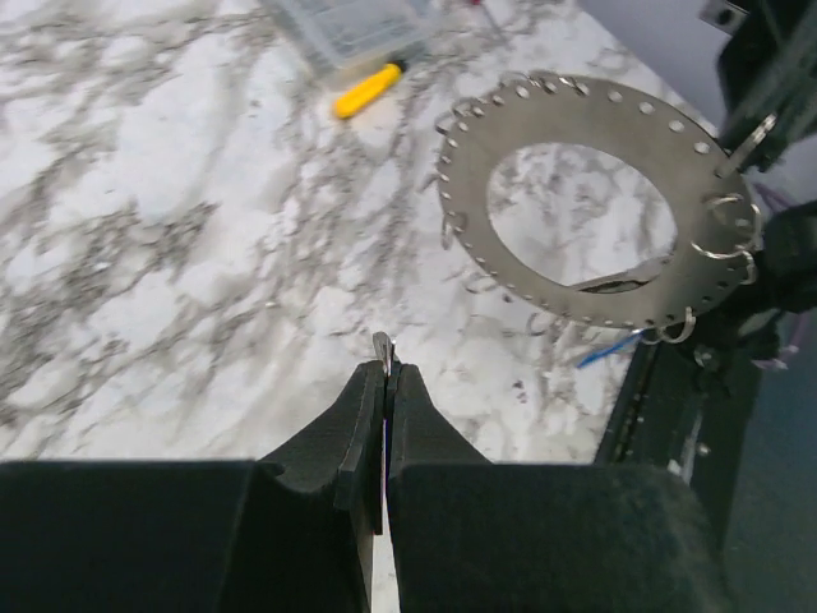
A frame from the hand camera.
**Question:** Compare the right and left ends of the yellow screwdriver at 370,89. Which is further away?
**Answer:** Right.

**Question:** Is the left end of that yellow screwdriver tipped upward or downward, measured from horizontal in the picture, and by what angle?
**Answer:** 36 degrees down.

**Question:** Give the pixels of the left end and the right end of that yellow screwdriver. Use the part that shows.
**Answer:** 335,114 and 405,63

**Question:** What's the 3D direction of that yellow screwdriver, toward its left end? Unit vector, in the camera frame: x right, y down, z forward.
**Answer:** x=-0.59, y=0.66, z=-0.46

